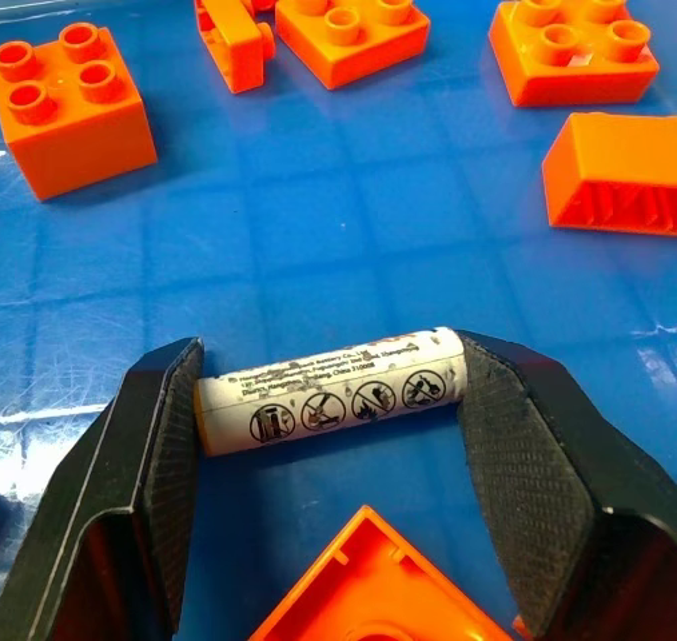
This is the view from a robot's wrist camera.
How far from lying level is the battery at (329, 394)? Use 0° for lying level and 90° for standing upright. 0°.
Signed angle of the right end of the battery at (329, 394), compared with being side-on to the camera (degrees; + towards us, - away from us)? -13
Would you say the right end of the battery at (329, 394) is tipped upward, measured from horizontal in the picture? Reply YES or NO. YES
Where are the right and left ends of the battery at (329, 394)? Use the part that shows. (466, 359) and (198, 425)
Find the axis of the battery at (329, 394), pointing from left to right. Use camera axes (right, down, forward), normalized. x=0.94, y=-0.22, z=0.26
